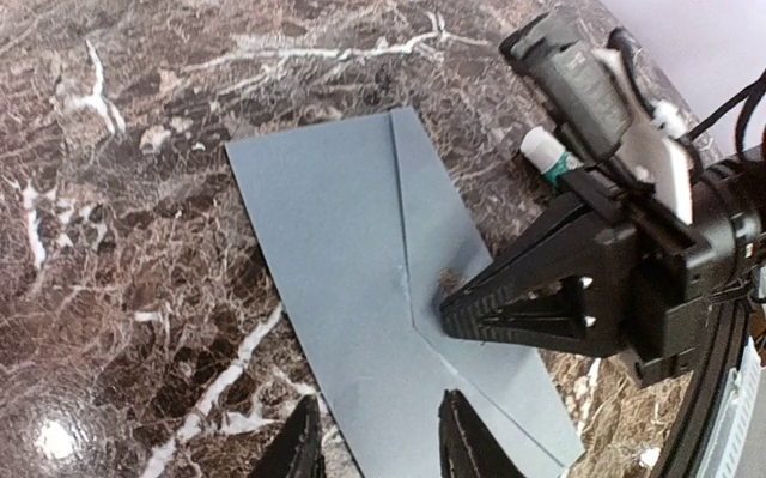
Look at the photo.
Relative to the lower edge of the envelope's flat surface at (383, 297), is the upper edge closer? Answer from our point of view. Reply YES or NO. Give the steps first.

Normal (right, down, forward): x=0.36, y=-0.35, z=-0.86
Result: NO

